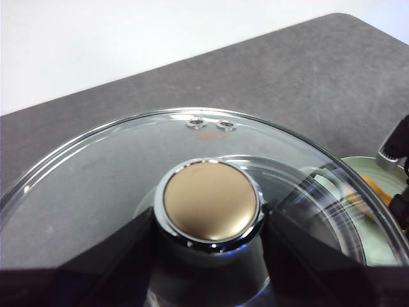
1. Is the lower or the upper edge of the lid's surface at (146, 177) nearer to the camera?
the lower edge
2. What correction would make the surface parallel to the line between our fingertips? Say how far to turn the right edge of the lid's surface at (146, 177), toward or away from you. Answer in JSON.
{"turn": "toward", "degrees": 4}
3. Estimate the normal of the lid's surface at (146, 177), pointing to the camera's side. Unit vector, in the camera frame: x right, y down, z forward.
x=0.06, y=-0.62, z=-0.78
